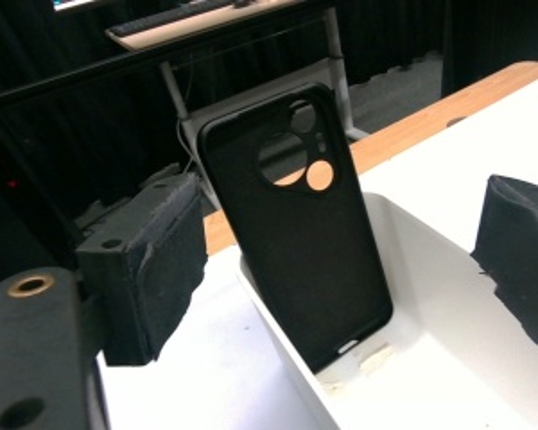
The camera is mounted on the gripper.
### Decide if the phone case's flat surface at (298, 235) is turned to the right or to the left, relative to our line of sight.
Right

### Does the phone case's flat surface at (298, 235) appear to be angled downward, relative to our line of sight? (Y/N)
Y

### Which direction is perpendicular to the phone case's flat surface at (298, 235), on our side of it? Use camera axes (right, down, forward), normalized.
x=0.33, y=0.21, z=-0.92

